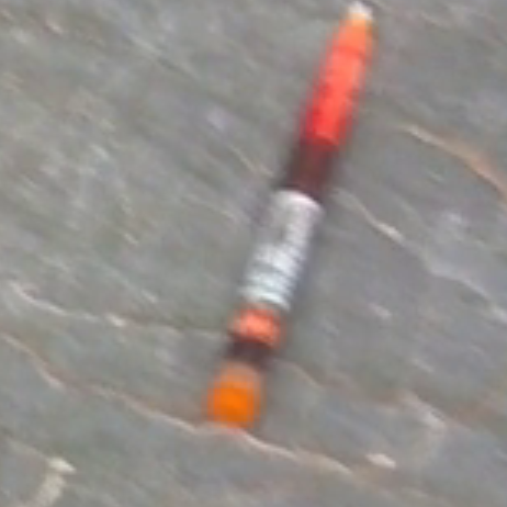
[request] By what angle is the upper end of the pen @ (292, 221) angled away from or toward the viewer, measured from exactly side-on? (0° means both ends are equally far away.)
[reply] 37° away
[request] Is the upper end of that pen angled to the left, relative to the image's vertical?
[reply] No
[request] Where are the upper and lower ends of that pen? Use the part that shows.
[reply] (364, 5) and (224, 424)
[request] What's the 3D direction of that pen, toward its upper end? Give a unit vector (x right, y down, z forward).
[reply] [0.24, -0.79, 0.57]
